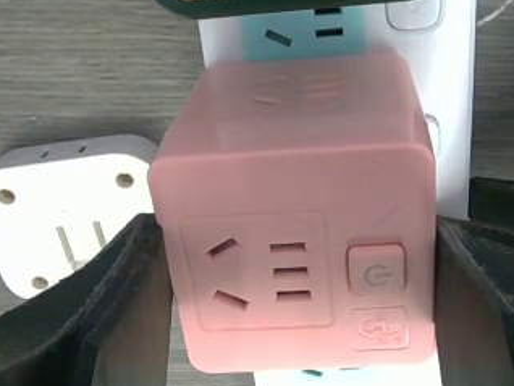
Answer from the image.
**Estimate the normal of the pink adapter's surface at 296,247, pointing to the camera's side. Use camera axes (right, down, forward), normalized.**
(-0.11, 0.47, -0.87)

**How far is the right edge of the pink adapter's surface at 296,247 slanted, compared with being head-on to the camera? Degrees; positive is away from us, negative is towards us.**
-4

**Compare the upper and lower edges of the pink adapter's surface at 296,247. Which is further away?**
Lower.

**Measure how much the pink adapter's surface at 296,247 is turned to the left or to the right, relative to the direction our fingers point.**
Left by 2 deg.

